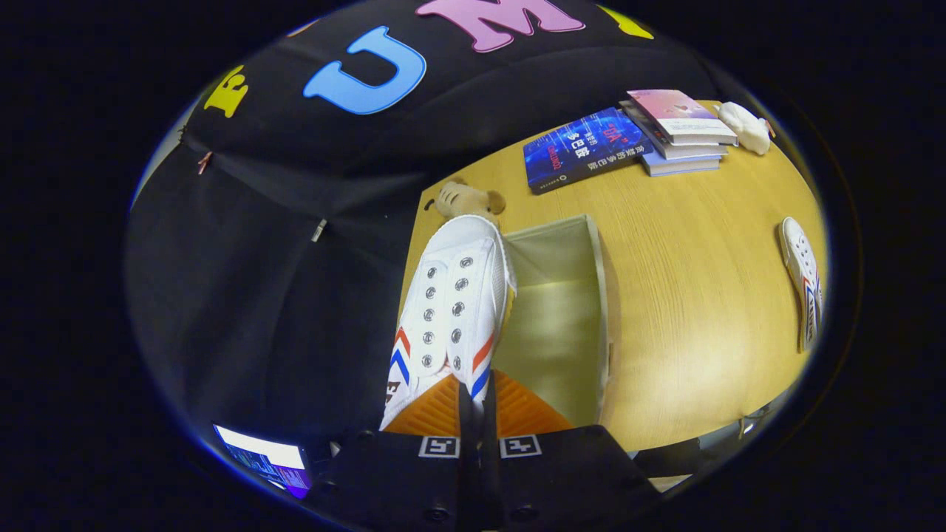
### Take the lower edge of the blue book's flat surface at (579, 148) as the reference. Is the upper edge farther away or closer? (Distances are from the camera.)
farther away

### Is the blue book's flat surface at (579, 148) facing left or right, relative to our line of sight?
left

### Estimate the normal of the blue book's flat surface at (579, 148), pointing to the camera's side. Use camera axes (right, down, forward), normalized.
[-0.71, -0.35, -0.61]

